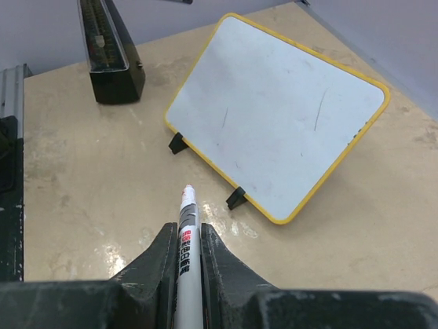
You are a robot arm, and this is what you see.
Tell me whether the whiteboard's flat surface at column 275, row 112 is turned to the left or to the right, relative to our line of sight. to the left
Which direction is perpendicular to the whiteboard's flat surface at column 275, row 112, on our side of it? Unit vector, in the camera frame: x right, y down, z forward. (-0.52, -0.17, -0.84)
